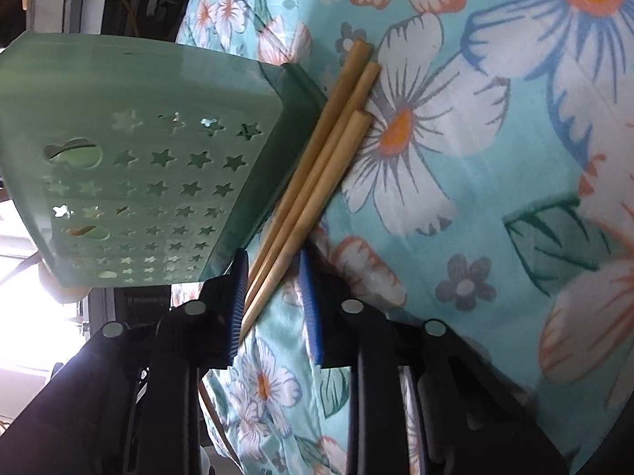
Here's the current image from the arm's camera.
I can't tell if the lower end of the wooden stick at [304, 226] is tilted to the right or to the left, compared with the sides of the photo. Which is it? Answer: Left.
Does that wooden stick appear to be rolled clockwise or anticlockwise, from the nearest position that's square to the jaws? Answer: Clockwise.
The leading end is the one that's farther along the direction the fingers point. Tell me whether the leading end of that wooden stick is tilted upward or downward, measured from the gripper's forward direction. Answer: Down.
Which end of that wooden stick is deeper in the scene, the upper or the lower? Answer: Lower.
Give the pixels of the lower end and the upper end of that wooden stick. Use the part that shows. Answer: [237, 336] and [364, 111]
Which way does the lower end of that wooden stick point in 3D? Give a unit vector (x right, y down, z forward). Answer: (-0.43, 0.69, 0.59)
